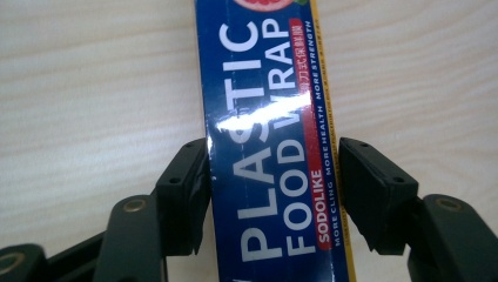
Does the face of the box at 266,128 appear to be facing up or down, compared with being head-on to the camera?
Up
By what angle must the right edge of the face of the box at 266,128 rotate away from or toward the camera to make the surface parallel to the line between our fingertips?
Turn it 4 deg toward the camera
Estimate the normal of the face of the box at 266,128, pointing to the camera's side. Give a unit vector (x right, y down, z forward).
x=0.07, y=-0.15, z=-0.99
